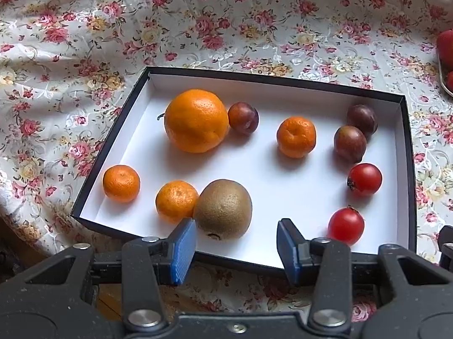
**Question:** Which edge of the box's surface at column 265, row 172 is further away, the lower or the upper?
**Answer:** Upper.

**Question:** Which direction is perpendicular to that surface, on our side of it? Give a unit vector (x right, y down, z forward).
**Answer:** [-0.12, -0.50, -0.86]

